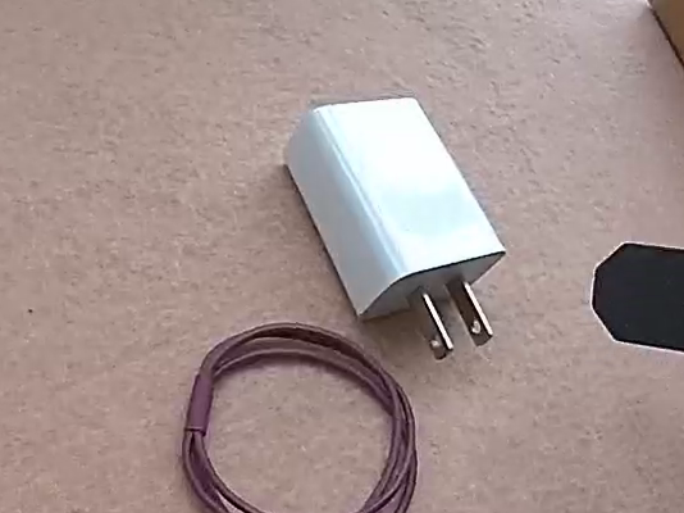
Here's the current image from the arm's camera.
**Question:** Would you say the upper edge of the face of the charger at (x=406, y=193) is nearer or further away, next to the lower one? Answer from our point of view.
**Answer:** further away

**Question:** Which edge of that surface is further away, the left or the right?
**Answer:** the right edge

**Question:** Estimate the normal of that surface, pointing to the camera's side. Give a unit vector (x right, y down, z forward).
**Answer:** (0.34, -0.50, -0.80)

